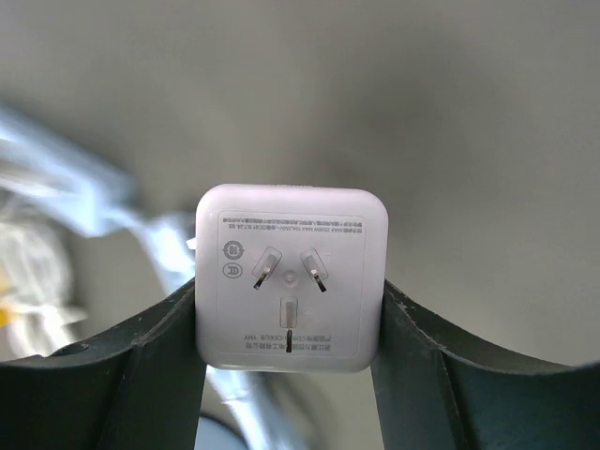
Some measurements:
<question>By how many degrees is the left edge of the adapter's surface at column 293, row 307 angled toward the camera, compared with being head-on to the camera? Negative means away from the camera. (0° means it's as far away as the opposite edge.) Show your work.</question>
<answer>Normal (right, down, forward): x=0.00, y=0.08, z=-1.00
Result: -1</answer>
